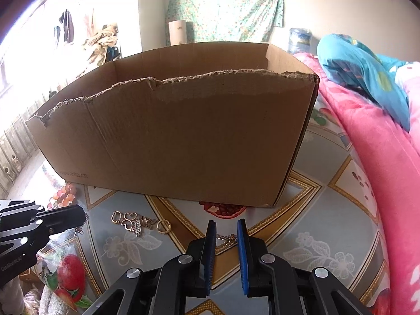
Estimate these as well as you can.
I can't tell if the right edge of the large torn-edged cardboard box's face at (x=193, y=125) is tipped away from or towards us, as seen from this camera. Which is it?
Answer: towards us
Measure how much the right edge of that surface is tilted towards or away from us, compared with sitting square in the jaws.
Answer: 6 degrees towards us
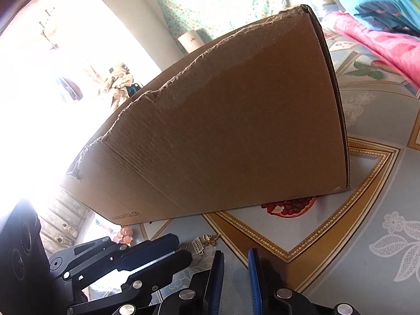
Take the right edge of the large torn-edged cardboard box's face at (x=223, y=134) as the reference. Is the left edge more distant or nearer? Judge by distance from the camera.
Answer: more distant
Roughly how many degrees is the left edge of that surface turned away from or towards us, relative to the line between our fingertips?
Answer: 8 degrees away from us
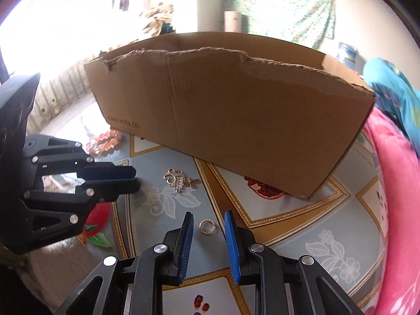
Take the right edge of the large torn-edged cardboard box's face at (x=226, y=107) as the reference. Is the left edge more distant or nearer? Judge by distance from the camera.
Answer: more distant
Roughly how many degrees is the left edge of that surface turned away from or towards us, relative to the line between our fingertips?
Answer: 28 degrees away from us
